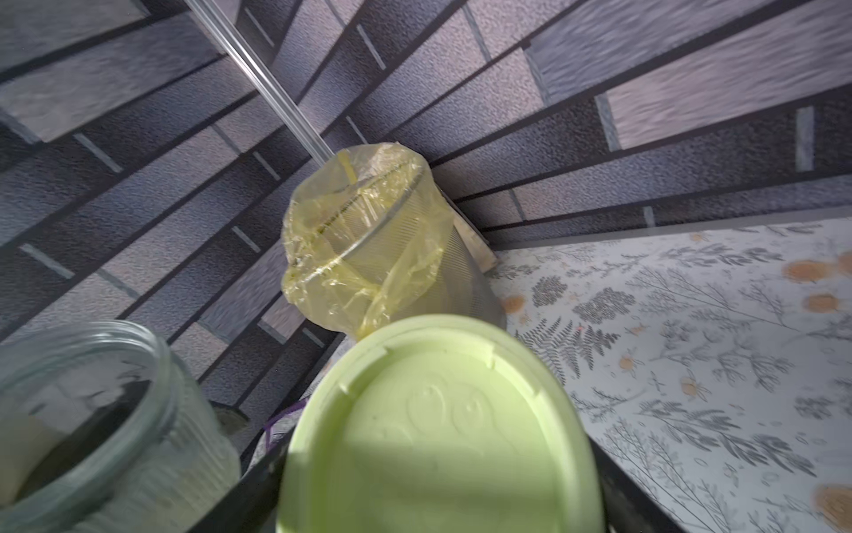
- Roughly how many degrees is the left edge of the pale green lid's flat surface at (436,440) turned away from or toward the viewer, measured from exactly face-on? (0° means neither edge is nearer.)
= 0 degrees
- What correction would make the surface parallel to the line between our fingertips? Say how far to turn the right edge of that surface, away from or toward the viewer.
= turn it 1 degree away from the viewer
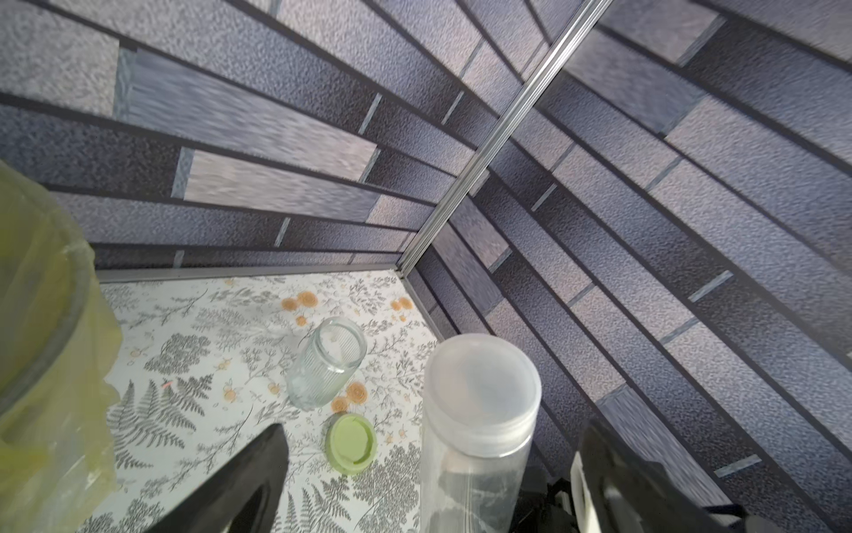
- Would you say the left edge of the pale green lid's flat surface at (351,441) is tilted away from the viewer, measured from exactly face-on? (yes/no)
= no
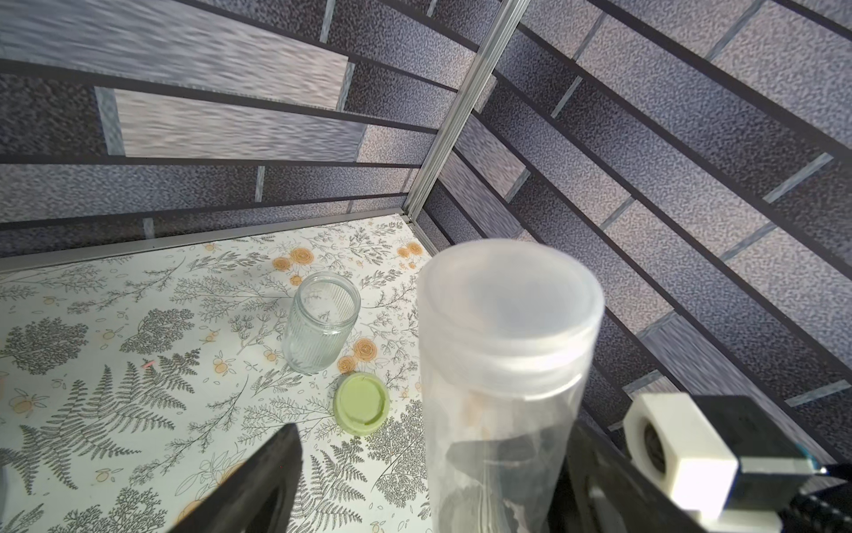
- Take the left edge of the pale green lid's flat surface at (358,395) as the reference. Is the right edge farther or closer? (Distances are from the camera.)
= farther
